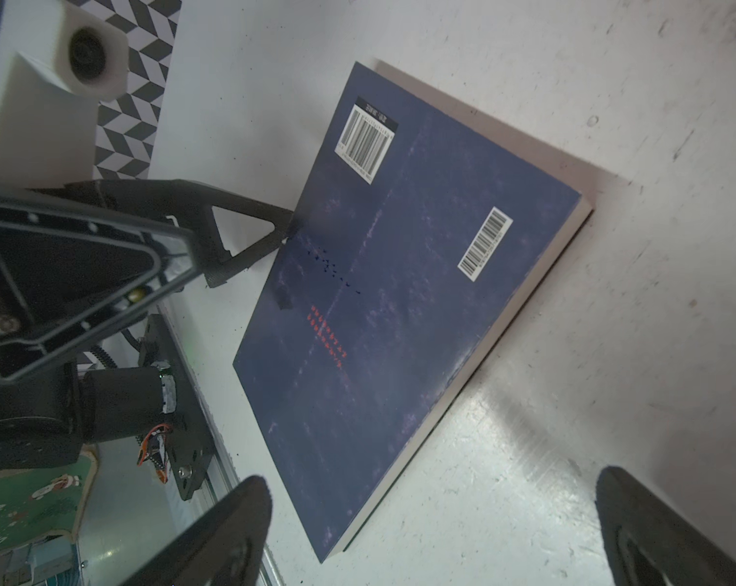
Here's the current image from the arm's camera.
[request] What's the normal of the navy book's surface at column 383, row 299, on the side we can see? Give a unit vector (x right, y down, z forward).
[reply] [-0.69, -0.07, -0.72]
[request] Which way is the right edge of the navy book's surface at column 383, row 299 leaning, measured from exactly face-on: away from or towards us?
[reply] towards
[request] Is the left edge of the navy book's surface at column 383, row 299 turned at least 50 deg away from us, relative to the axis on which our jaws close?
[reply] no
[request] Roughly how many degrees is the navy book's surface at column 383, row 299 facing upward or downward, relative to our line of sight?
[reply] 4 deg up
